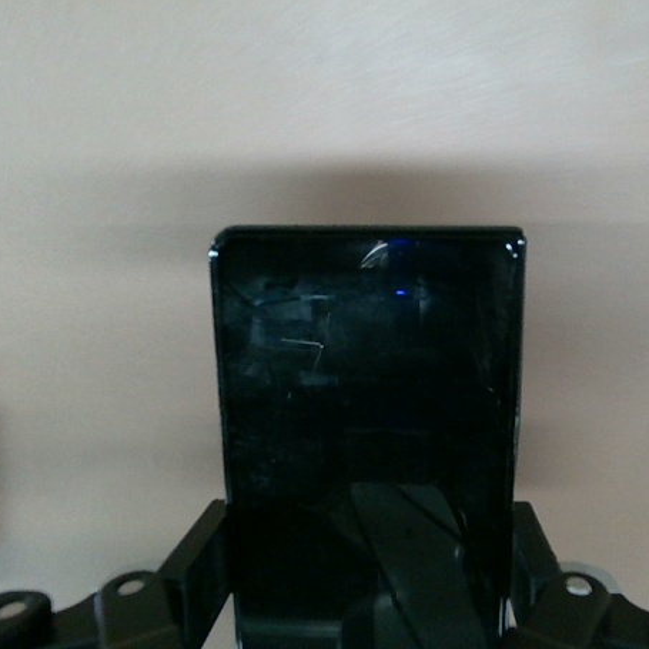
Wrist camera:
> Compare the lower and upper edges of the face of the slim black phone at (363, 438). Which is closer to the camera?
Upper.
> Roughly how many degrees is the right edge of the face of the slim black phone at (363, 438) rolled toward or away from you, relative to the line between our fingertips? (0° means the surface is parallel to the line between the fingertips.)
3 degrees toward.
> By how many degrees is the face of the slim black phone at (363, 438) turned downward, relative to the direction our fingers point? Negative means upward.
5
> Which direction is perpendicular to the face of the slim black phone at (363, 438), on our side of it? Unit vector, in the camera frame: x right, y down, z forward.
[-0.19, 0.20, -0.96]
